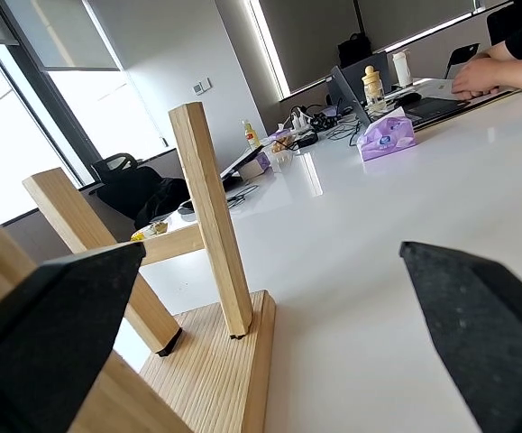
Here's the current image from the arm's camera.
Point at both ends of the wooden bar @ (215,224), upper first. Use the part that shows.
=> (184,104) and (244,335)
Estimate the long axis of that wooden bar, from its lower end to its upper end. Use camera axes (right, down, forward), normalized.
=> [-0.20, -0.96, -0.22]
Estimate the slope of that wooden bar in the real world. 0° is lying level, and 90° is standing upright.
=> 76°
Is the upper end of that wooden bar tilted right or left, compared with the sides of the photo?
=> Left
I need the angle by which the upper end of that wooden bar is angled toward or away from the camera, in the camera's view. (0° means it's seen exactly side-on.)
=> Toward the camera by 14°
